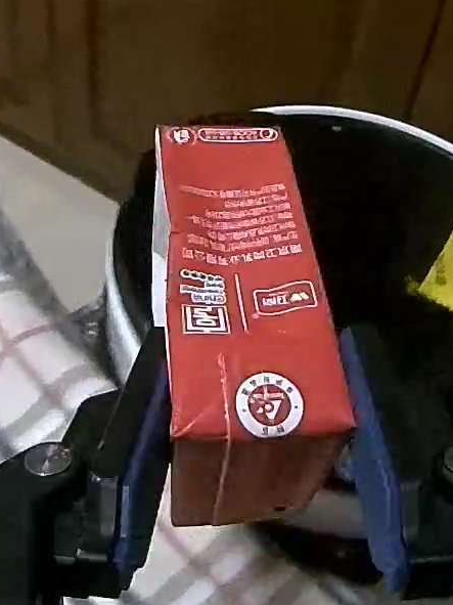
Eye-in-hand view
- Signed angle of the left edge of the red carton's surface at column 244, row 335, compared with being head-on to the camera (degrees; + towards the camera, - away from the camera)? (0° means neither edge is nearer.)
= 7
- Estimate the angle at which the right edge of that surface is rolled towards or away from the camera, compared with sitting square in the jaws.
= Away by 6 deg.
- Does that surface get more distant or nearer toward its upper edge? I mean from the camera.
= More distant.
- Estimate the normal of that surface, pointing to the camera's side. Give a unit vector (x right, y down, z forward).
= (0.08, -0.63, -0.77)
